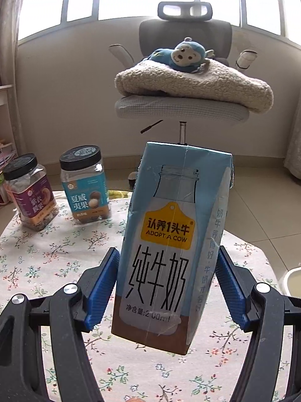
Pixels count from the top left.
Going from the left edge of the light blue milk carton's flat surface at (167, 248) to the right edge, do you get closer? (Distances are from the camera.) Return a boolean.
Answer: True
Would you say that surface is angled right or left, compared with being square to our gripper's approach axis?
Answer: Left.
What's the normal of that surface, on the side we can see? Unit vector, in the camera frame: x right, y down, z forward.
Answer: x=-0.23, y=-0.18, z=-0.96
